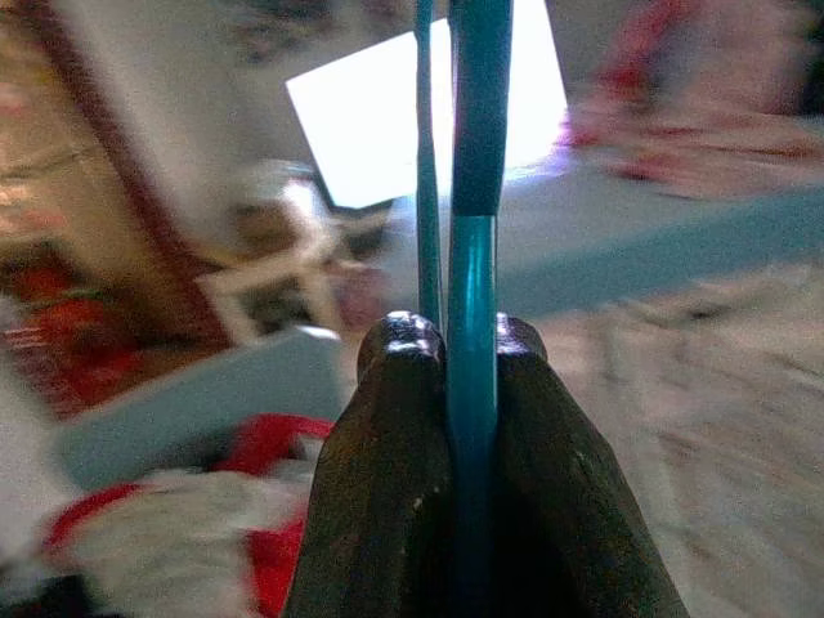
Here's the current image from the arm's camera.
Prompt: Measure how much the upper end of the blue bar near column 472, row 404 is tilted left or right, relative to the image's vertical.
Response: 0 degrees

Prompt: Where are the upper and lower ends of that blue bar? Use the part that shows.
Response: column 472, row 216 and column 472, row 617

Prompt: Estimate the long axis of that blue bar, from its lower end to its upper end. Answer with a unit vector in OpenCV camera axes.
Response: (0.02, -0.99, 0.15)

